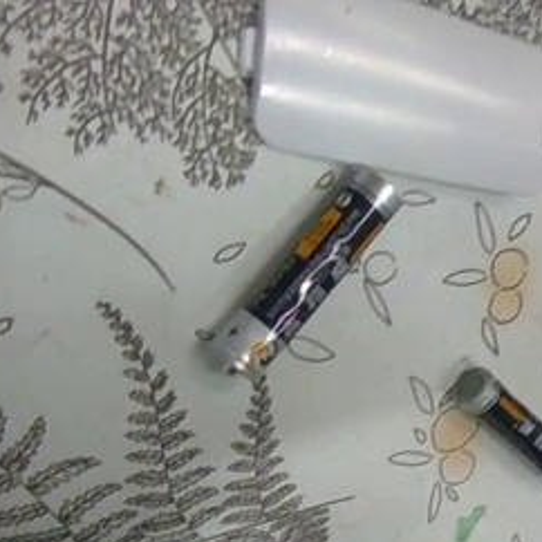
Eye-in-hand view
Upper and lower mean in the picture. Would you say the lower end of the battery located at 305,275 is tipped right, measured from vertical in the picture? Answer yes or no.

No.

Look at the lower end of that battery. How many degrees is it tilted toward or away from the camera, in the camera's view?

Toward the camera by 9 degrees.

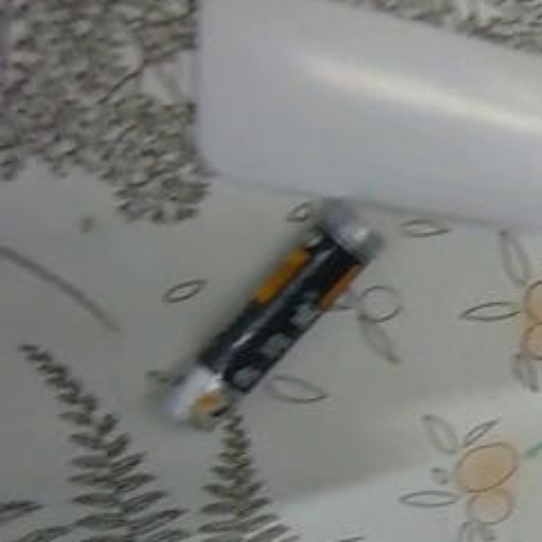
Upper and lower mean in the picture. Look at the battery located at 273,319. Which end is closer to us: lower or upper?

The upper end.

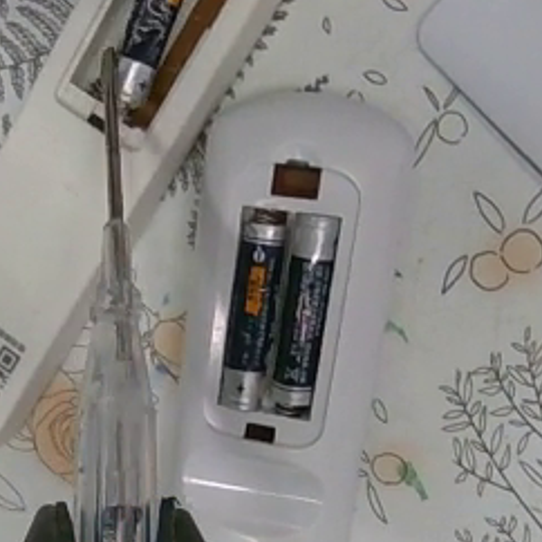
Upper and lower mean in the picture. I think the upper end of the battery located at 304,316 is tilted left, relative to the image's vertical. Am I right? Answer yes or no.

No.

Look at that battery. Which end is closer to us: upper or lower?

The upper end.

